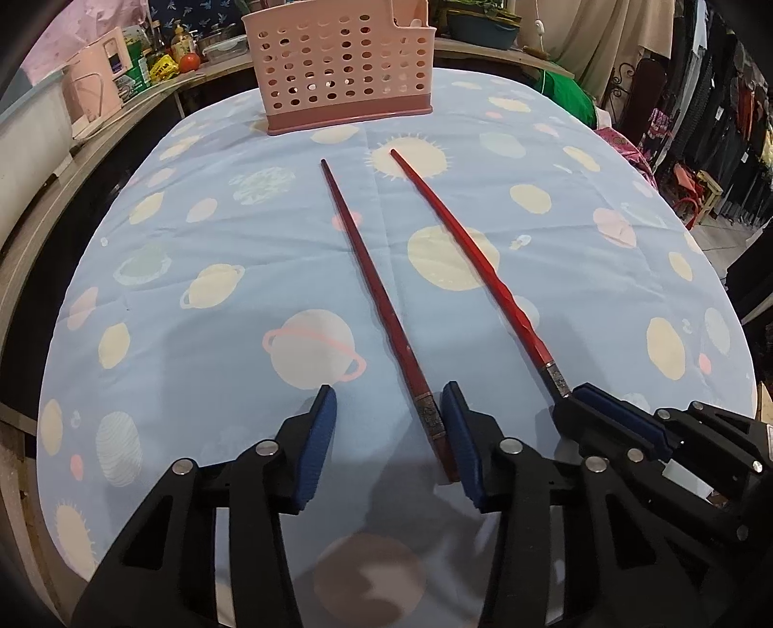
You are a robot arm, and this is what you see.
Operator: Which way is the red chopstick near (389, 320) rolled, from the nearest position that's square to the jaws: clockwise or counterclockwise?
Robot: Counterclockwise
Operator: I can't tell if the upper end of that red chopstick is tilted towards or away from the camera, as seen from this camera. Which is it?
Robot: Away from the camera
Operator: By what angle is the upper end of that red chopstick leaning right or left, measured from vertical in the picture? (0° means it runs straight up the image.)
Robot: 23 degrees left
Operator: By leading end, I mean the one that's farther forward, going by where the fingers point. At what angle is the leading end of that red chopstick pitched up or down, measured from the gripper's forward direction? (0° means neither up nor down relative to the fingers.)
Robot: 44 degrees up
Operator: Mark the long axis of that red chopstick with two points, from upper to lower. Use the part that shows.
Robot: (322, 159) and (456, 480)
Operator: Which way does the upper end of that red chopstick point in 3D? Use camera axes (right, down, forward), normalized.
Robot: (-0.34, -0.81, 0.48)
